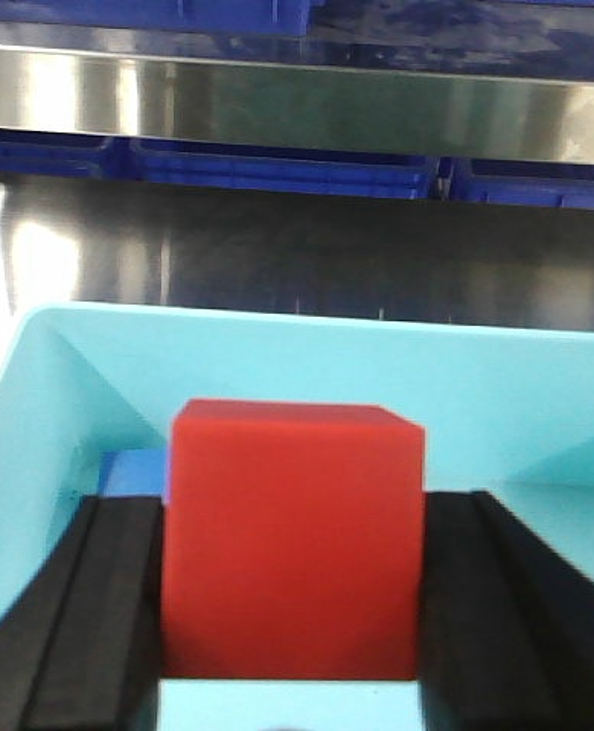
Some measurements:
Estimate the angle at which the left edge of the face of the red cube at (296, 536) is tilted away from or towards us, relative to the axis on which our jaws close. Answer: 4° towards
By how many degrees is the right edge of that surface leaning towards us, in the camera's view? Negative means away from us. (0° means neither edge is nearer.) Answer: -6
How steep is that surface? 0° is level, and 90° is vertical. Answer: 54°
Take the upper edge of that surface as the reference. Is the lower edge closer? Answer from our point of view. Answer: no
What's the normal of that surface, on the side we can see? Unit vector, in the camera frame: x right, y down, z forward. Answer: [0.10, 0.20, -0.97]
